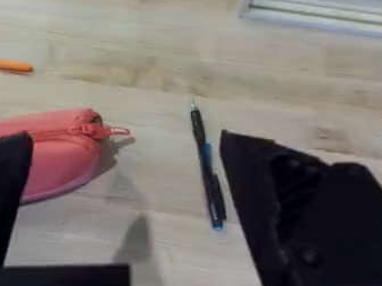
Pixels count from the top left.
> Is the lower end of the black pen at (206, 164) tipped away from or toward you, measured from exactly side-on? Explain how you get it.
Ends: lower (221, 229); upper (192, 102)
Axis, upper to lower (right, down, forward): (0.20, 0.93, -0.31)
Result: toward
